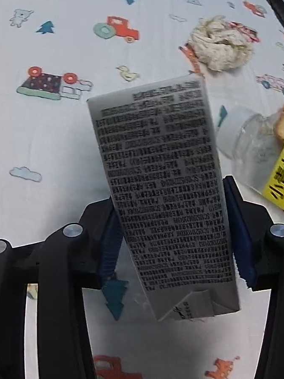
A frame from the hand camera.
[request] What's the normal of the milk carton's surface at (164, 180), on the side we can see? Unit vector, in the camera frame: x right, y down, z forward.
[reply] [-0.14, 0.38, -0.91]
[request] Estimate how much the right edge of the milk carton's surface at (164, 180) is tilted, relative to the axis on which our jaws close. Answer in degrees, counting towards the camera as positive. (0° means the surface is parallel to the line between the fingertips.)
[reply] 2
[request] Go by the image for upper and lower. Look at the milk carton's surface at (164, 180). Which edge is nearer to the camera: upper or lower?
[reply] The upper edge.
